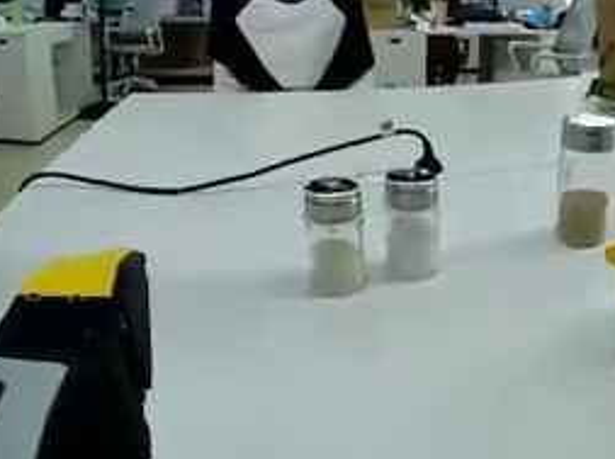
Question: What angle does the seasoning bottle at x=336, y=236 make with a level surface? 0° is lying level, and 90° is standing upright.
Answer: 86 deg

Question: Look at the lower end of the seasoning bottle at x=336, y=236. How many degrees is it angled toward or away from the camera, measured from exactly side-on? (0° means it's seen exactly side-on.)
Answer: 24 deg away

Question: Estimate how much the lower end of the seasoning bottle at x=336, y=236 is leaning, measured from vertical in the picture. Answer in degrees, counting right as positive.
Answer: 6

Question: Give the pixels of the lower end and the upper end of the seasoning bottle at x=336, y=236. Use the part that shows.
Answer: x=342, y=295 and x=330, y=178

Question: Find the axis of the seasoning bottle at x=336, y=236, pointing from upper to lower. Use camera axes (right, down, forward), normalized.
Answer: (0.09, 0.92, 0.39)

